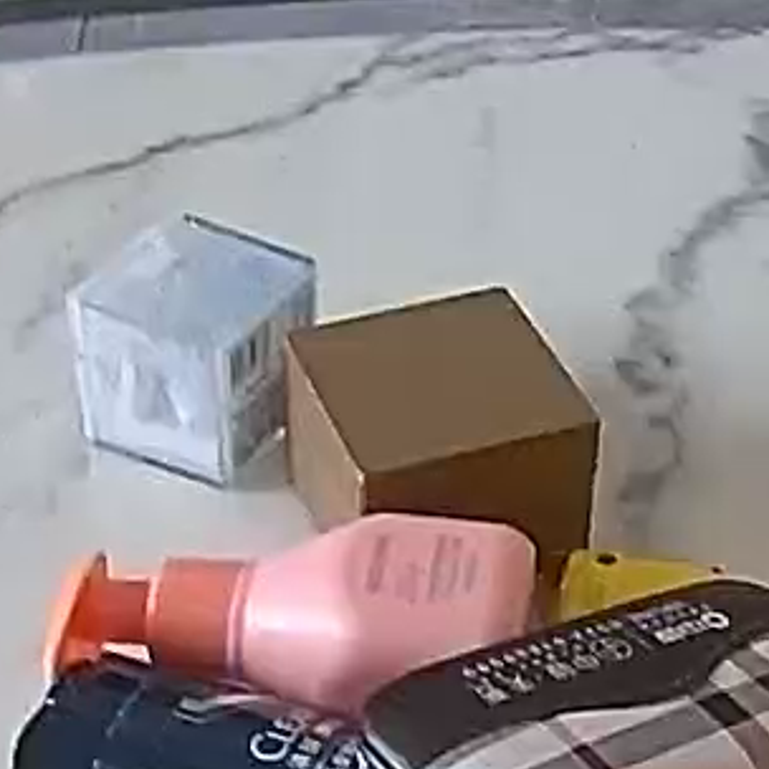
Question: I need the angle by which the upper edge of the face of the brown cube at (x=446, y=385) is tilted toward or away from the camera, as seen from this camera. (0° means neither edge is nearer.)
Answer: Away from the camera by 52°

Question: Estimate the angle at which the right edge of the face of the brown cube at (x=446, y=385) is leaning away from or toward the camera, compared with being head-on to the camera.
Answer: Away from the camera by 2°

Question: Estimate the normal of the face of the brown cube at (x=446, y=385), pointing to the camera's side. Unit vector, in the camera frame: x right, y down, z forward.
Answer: (0.00, -0.79, -0.62)

